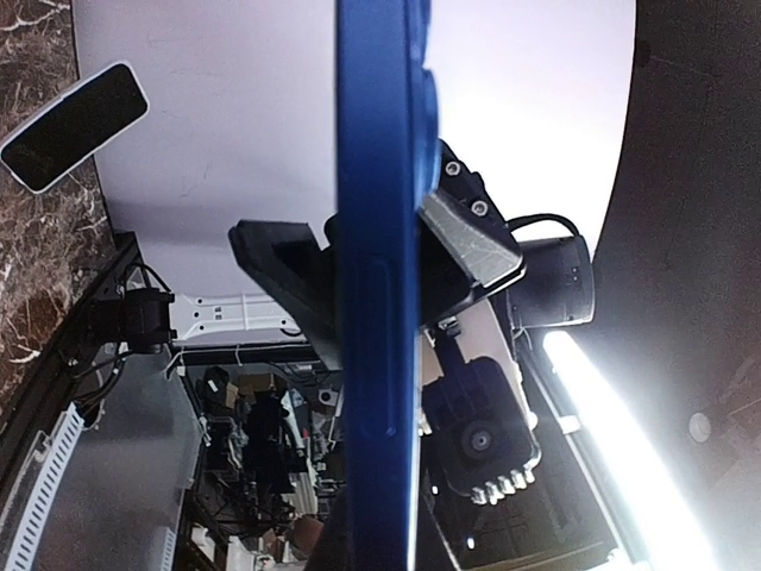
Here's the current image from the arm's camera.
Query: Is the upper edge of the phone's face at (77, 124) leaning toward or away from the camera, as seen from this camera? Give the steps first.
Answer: Normal (right, down, forward): x=0.64, y=0.71, z=-0.30
Result: toward
